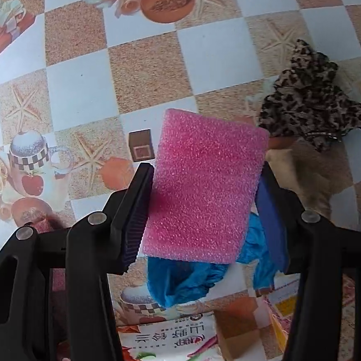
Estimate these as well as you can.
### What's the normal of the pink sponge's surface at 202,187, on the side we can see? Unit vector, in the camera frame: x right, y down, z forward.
x=0.01, y=0.22, z=-0.98

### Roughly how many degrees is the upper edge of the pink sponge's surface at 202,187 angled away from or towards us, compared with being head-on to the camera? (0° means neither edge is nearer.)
14° towards

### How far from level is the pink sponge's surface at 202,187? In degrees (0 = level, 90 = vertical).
5°

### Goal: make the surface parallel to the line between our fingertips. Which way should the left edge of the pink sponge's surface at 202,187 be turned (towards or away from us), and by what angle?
turn it 5° away from us

